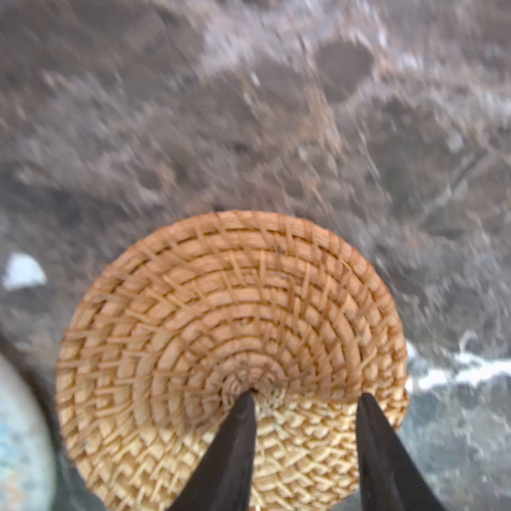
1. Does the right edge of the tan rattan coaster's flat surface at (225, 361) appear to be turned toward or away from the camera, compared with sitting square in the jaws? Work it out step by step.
Normal (right, down, forward): [0.00, 0.25, -0.97]
Line between the fingertips: [0.99, 0.00, -0.16]
Result: away from the camera
